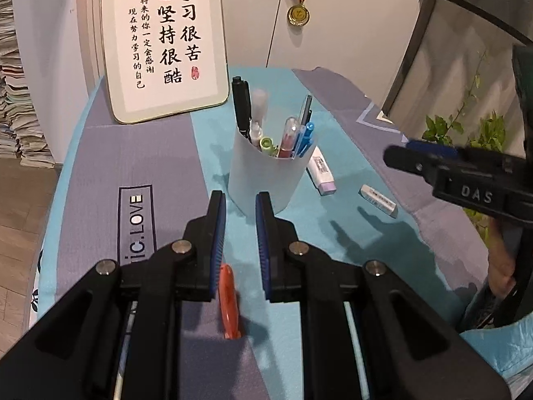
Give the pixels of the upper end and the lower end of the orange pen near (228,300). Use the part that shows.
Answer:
(226,261) and (230,339)
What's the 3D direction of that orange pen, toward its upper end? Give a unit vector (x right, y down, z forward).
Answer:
x=-0.13, y=-0.80, z=0.59
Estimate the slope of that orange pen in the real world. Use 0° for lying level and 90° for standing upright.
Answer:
1 degree
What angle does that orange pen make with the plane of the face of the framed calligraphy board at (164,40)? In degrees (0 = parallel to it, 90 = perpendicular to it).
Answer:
55 degrees
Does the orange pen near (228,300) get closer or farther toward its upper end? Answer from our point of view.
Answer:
Farther
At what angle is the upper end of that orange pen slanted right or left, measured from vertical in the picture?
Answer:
Left by 3 degrees
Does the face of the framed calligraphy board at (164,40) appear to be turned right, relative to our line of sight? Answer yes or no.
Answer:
Yes
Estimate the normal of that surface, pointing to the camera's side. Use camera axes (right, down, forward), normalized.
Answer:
x=0.59, y=0.41, z=-0.70
